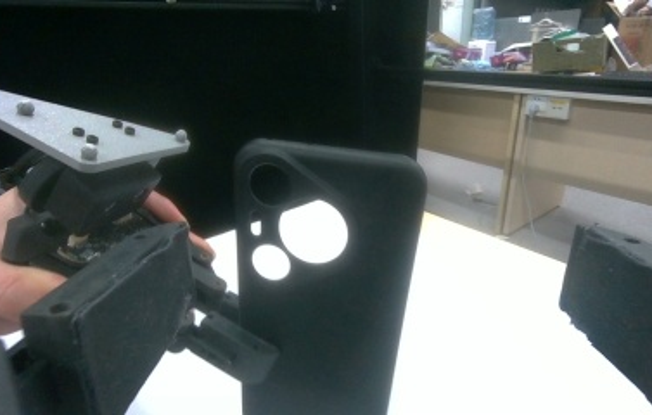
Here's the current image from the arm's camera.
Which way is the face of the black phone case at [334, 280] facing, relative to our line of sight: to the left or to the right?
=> To the left.
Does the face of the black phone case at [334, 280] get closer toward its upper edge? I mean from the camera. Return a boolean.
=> True
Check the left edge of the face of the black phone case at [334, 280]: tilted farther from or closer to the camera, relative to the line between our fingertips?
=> Farther from the camera.
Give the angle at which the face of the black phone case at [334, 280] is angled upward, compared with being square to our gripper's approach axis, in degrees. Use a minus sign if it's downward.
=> -4
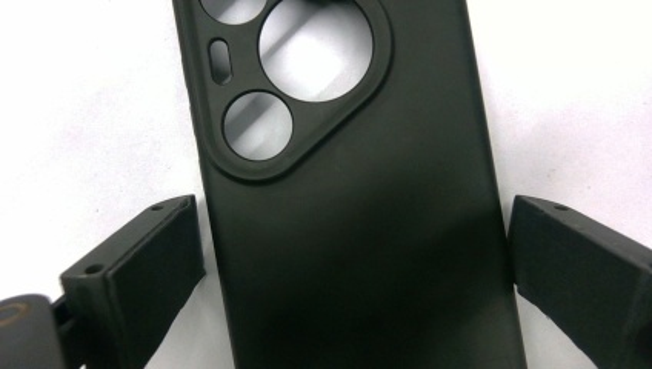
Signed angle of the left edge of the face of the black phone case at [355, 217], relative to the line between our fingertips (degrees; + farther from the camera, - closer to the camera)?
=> 0
